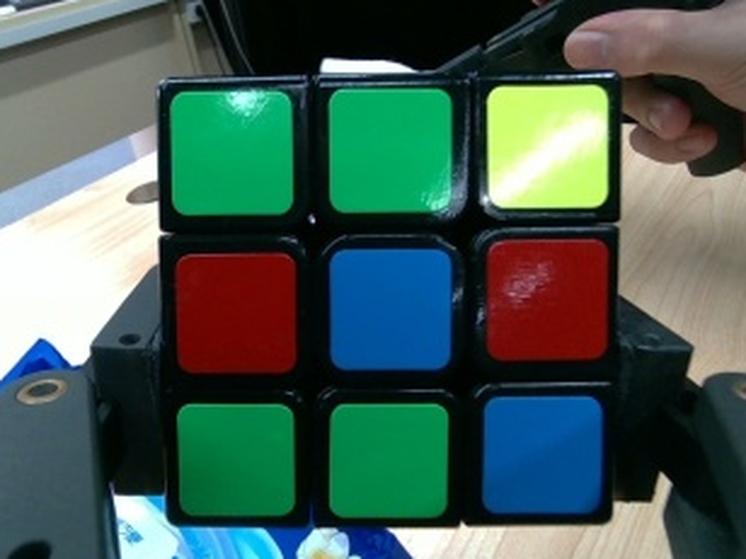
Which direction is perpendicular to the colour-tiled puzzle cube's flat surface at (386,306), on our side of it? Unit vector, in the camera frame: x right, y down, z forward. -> x=0.08, y=0.07, z=-0.99
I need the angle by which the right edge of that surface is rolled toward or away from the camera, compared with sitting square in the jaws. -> toward by 3°
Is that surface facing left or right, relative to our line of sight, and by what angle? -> right by 6°
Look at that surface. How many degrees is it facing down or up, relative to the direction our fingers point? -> up by 13°
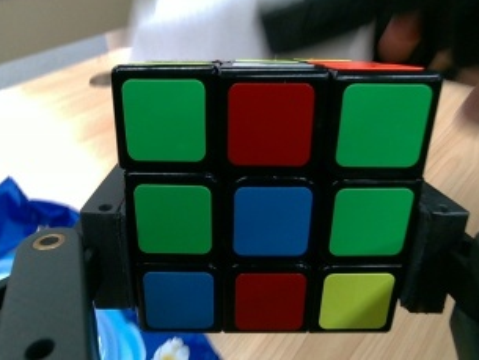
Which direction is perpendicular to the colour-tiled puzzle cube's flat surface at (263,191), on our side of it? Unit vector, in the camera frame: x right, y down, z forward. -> x=0.00, y=0.35, z=-0.94
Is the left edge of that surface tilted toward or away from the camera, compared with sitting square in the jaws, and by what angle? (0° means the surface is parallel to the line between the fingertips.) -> away by 3°
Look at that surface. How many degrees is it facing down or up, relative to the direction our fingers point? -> down by 1°
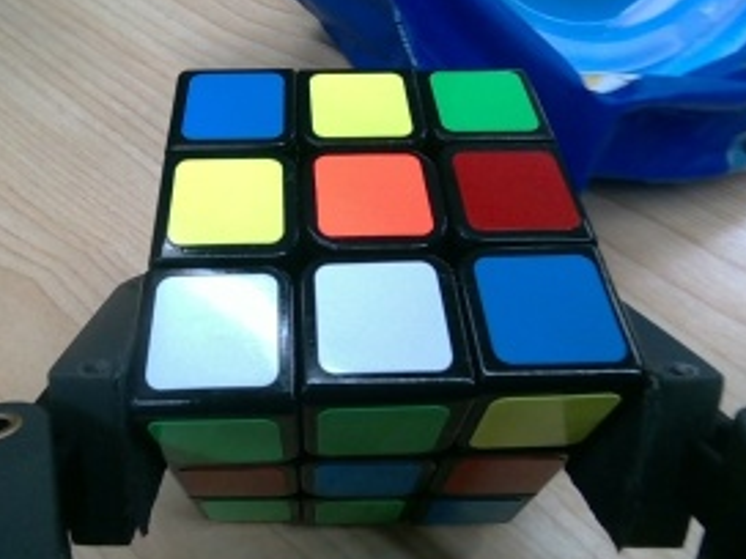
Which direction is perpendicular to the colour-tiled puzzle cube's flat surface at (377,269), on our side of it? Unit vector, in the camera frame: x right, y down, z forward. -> x=0.07, y=-0.54, z=-0.84
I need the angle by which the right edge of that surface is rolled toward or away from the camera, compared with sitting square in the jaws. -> toward by 2°
